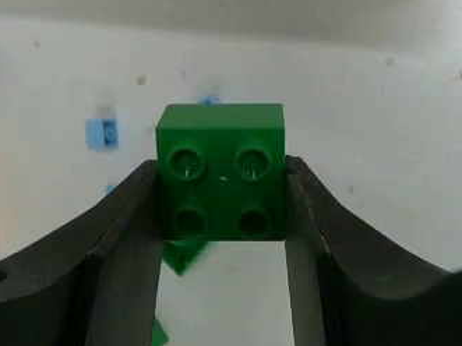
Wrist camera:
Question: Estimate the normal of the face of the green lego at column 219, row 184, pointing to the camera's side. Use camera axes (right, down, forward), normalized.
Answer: [-0.02, 0.42, -0.91]

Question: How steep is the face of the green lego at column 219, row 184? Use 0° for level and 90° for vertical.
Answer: 24°

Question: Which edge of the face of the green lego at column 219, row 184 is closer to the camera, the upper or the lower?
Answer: the upper edge

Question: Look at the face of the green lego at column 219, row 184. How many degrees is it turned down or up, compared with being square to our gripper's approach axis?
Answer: up by 33°

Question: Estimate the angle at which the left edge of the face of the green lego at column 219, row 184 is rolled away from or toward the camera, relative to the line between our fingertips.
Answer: 0°

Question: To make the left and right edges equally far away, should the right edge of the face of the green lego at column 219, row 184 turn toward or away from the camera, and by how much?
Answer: turn it away from the camera by 2°

